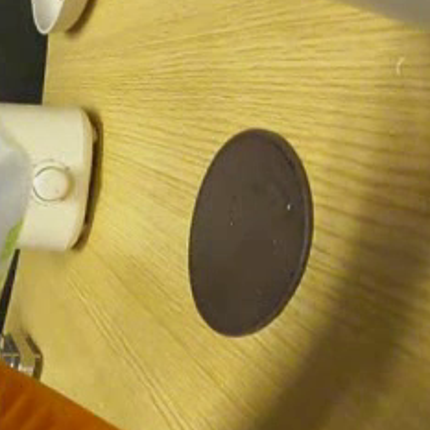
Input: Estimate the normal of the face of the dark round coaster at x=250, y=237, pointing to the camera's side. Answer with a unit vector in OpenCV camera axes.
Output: [-0.88, -0.06, -0.48]
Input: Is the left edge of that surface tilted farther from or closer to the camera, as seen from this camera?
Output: farther
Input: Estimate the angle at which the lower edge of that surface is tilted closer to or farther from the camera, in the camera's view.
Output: closer by 5°
